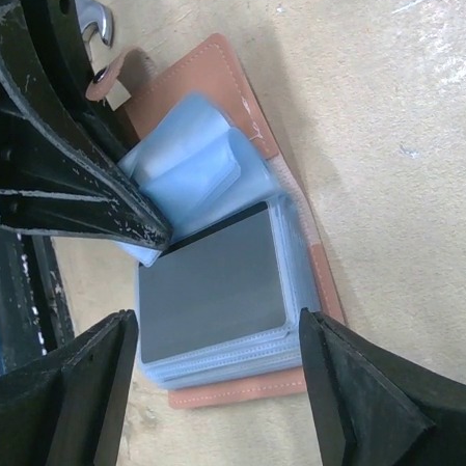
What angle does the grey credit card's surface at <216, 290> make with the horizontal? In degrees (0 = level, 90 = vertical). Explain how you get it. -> Normal (right, down, forward): x=-0.62, y=-0.18, z=-0.77
Up: x=-0.58, y=0.01, z=-0.82
Result: 11°
